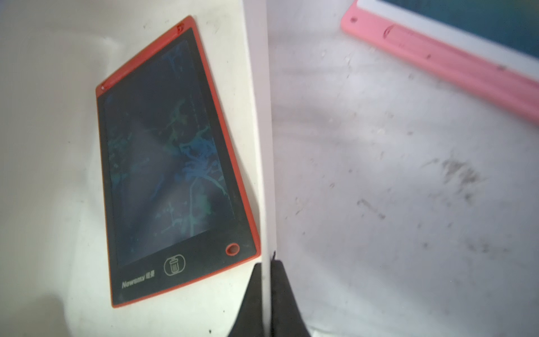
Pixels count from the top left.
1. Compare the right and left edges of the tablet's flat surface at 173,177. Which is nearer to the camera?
Right
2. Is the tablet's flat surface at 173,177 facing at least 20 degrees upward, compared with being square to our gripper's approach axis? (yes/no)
Yes
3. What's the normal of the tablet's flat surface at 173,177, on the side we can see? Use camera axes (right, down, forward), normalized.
x=-0.30, y=-0.10, z=-0.95
